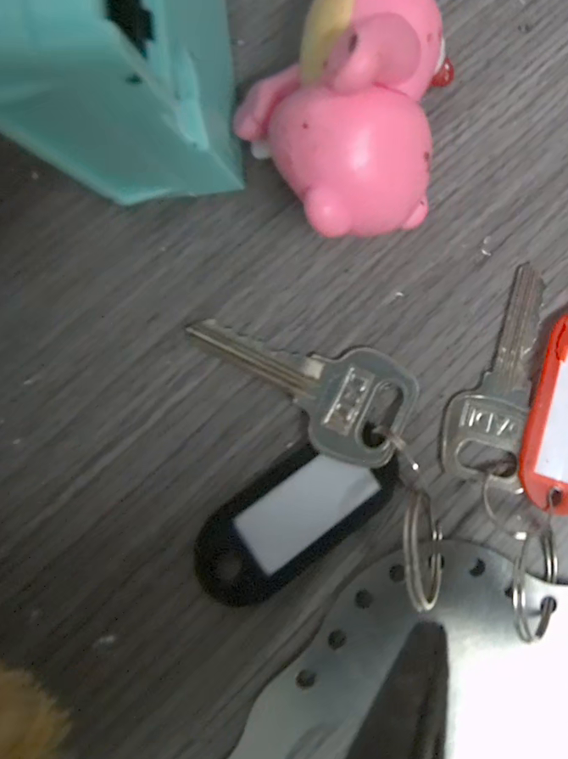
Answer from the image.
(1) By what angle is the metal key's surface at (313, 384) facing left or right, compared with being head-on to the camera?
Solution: Left by 8°.
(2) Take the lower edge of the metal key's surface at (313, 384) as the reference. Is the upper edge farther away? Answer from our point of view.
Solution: Yes.
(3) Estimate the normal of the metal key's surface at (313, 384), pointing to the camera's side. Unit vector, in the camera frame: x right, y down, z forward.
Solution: x=-0.18, y=-0.18, z=-0.97
